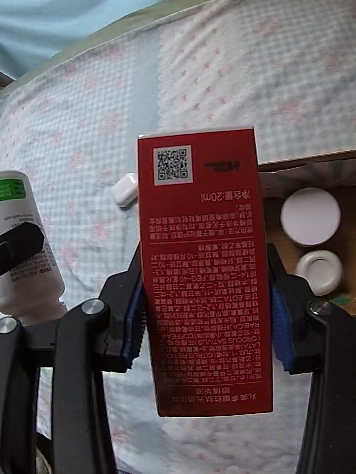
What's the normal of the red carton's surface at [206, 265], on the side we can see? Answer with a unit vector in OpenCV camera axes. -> (-0.15, 0.06, -0.99)
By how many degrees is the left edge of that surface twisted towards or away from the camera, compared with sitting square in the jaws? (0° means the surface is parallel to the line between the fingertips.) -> away from the camera by 4 degrees
